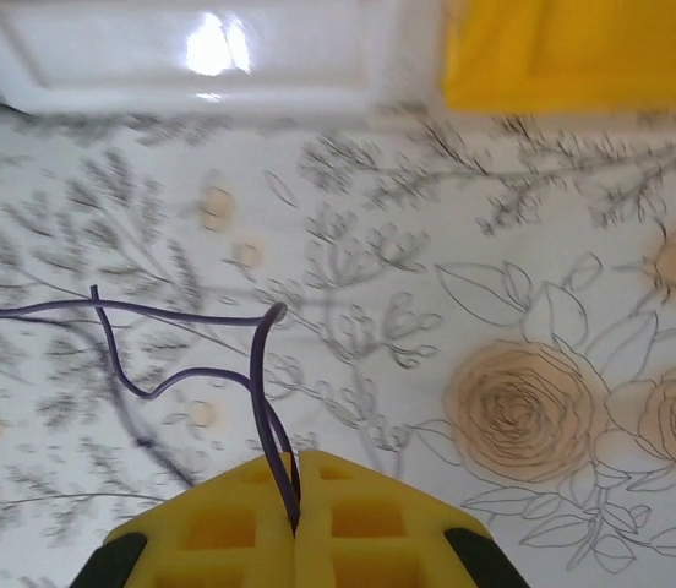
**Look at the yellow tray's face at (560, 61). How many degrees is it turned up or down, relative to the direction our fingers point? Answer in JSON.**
{"direction": "down", "degrees": 24}

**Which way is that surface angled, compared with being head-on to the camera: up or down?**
Down

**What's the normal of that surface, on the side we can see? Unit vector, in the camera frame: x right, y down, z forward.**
x=-0.14, y=0.74, z=-0.65

